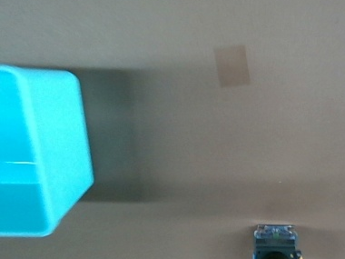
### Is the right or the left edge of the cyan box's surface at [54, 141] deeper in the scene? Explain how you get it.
Normal (right, down, forward): (0.98, -0.02, -0.19)
Result: the right edge

